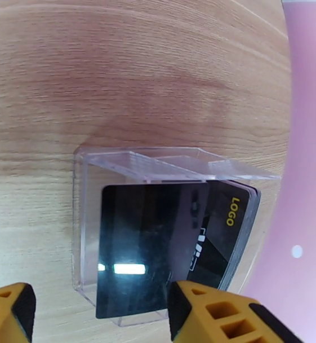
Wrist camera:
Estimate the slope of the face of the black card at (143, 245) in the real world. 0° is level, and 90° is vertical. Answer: 8°.
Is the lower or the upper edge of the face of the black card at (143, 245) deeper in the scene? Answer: The lower edge.
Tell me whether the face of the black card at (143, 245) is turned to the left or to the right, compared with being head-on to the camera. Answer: To the right.
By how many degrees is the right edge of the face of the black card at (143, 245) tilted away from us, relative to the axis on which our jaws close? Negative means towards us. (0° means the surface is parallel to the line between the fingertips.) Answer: 12
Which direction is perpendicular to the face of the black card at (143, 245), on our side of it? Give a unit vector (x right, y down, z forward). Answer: [0.43, 0.26, -0.87]
